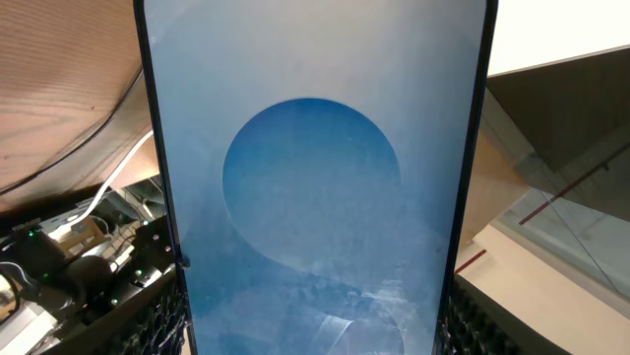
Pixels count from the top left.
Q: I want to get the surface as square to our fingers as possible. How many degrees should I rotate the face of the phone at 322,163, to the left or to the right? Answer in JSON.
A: {"turn": "right", "degrees": 2}
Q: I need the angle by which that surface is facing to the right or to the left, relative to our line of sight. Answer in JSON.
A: {"direction": "left", "degrees": 1}
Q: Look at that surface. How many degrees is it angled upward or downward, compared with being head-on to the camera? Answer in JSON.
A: {"direction": "down", "degrees": 16}
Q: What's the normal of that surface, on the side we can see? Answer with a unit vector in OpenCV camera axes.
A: (-0.04, 0.32, -0.95)
